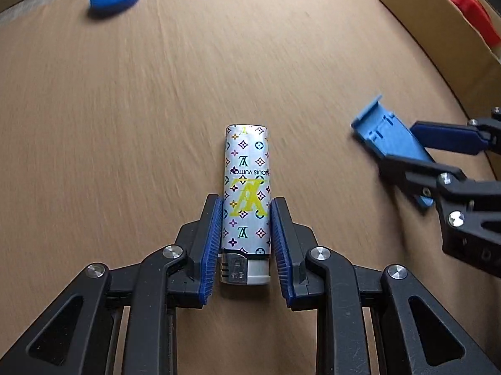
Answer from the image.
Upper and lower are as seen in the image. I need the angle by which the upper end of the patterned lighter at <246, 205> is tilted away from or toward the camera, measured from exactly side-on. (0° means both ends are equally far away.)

12 deg away from the camera

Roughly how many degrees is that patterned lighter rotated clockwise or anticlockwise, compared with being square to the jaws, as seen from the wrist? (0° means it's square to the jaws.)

1 deg clockwise

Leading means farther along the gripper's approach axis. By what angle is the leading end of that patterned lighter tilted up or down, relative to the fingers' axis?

48 deg up

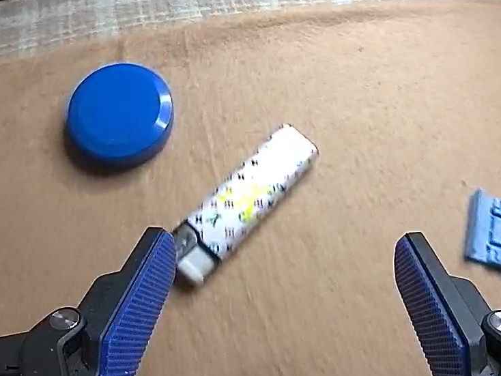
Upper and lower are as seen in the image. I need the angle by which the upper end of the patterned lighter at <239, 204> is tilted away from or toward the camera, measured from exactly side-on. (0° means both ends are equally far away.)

18 deg away from the camera

